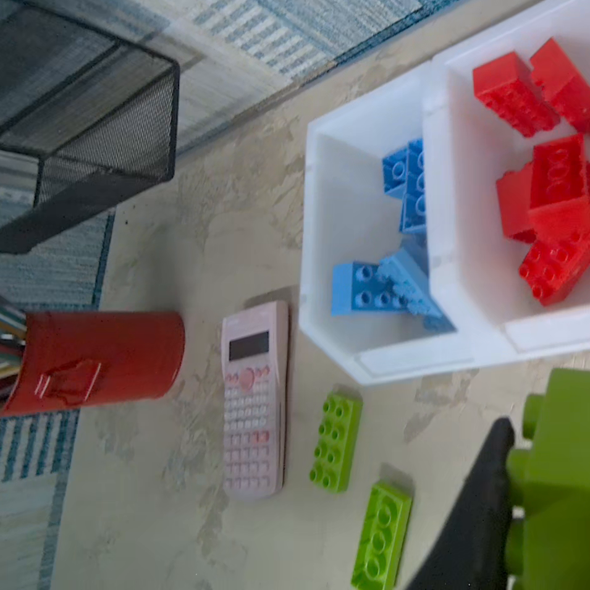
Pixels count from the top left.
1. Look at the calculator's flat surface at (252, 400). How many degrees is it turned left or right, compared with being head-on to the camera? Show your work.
Normal (right, down, forward): [-0.83, -0.05, -0.56]
Result: Left by 59 degrees.
